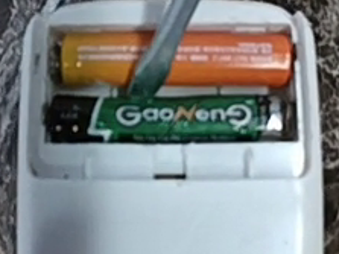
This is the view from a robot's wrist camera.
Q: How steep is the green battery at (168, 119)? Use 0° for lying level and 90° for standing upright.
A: 16 degrees
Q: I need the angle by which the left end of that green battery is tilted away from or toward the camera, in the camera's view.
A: 1 degree away from the camera
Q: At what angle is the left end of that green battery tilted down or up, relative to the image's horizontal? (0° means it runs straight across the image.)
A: 2 degrees down
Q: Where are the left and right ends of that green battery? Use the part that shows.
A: (46, 124) and (291, 115)
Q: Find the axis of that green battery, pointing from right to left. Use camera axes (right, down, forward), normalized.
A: [-1.00, 0.04, 0.02]
